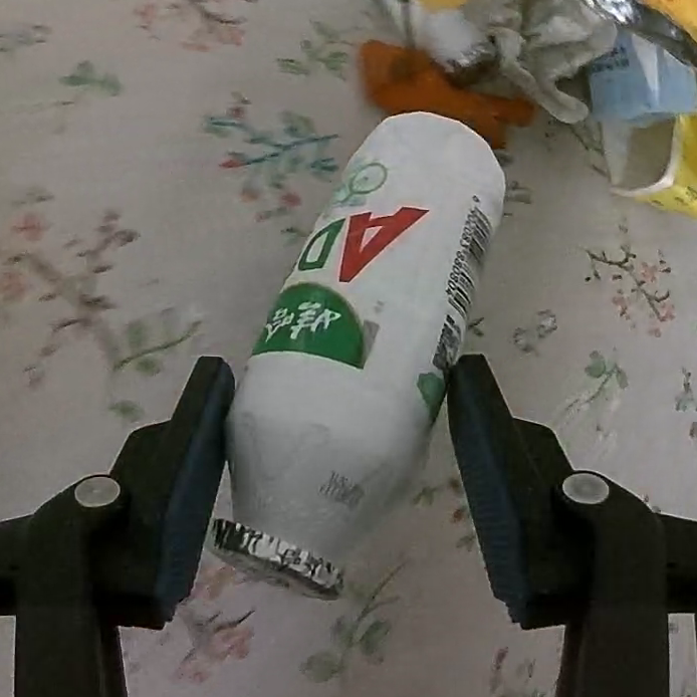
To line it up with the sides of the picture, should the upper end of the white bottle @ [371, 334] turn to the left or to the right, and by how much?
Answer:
turn it left by 22°
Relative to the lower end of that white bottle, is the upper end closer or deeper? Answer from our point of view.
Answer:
deeper
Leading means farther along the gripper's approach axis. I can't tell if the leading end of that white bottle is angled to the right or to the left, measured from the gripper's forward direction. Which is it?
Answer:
right
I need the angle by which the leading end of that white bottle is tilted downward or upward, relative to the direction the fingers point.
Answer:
up by 36°
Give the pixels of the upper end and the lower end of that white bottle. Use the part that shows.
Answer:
[455, 119] and [281, 545]
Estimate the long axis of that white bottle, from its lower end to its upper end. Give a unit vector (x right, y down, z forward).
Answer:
[0.35, -0.84, 0.42]
